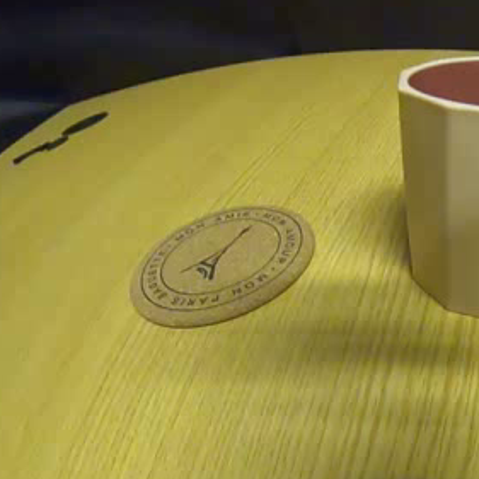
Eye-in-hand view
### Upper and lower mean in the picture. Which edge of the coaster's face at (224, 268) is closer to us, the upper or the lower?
lower

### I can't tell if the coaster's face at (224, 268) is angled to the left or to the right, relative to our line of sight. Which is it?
left

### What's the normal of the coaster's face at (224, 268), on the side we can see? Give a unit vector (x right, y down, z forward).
[-0.30, -0.77, -0.56]

